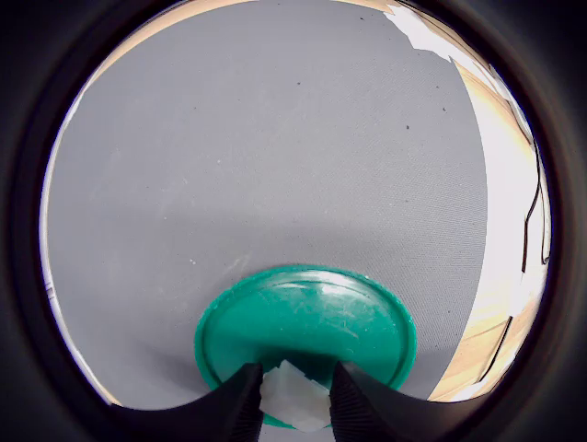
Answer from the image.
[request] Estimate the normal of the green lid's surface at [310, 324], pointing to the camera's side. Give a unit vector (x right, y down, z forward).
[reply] (-0.05, 0.03, -1.00)
